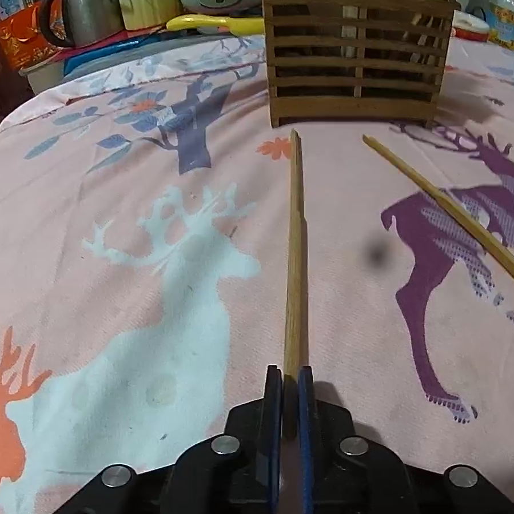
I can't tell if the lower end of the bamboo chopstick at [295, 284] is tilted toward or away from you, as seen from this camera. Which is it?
Toward me
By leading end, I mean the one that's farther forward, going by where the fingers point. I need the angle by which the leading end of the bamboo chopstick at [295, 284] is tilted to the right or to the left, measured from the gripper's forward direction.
To the right by 2 deg
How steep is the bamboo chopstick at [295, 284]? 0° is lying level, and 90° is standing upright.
2 deg
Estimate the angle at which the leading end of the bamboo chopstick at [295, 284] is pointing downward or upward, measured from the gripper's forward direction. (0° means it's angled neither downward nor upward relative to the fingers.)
Upward by 37 deg
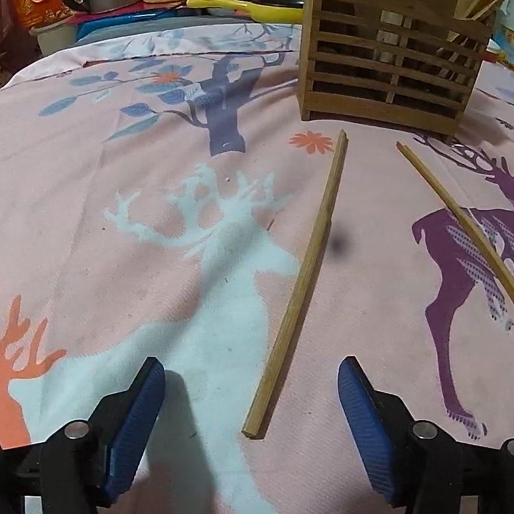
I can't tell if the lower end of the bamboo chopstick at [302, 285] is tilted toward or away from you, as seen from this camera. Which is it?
Toward me
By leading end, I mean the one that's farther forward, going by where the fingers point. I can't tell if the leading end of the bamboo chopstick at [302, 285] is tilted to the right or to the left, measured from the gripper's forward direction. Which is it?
To the right
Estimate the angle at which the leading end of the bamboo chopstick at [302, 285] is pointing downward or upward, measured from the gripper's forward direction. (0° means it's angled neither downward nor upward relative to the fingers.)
Upward by 39 deg
